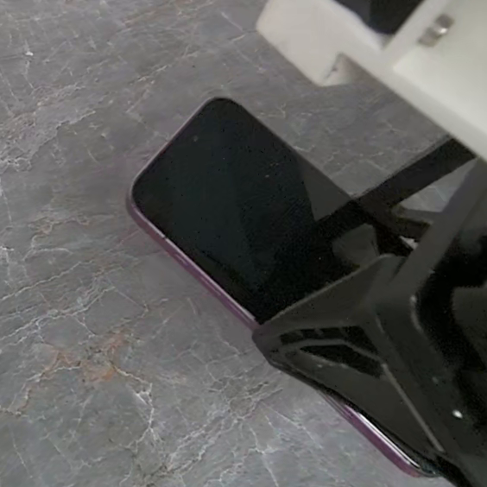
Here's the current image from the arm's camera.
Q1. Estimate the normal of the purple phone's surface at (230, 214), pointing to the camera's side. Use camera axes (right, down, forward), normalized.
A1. [0.42, -0.33, -0.84]

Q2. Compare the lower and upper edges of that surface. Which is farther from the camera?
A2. The upper edge

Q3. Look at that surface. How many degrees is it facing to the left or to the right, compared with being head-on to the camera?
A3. 26° to the right

